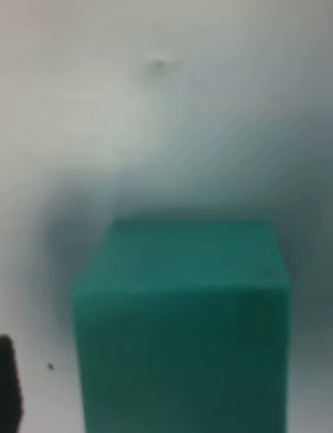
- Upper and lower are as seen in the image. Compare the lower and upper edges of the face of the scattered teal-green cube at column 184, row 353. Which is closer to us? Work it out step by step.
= Normal (right, down, forward): x=-0.02, y=0.26, z=-0.97
Result: The upper edge.
